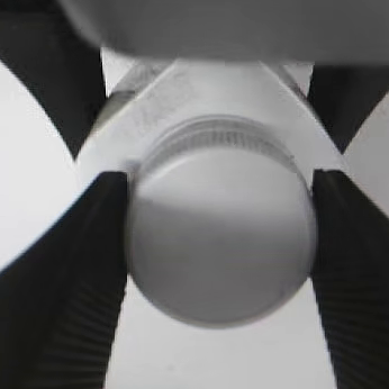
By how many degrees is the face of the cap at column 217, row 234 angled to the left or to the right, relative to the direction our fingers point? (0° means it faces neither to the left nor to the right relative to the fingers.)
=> 1 deg right.
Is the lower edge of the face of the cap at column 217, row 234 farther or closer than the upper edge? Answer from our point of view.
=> Farther.
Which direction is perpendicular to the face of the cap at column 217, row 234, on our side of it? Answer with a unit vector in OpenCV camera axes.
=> (-0.01, 0.35, -0.94)
